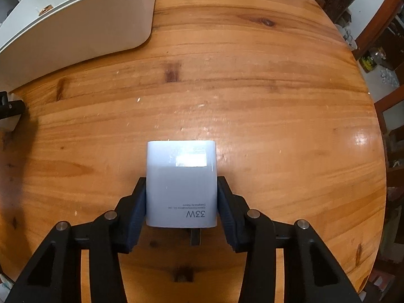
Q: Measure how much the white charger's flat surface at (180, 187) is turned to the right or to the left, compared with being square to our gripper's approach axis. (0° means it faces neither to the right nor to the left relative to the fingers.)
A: left by 5 degrees
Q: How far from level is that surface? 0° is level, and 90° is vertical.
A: 1 degree
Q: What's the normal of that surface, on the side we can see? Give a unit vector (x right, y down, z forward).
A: x=0.04, y=-0.13, z=-0.99
